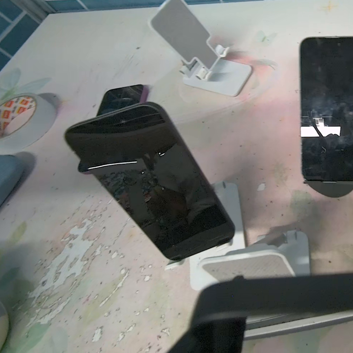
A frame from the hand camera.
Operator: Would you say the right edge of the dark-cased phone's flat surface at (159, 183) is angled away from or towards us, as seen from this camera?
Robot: Towards
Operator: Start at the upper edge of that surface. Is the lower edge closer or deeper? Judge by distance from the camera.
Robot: Deeper
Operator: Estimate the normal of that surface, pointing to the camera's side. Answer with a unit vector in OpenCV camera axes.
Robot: x=-0.23, y=0.53, z=-0.82
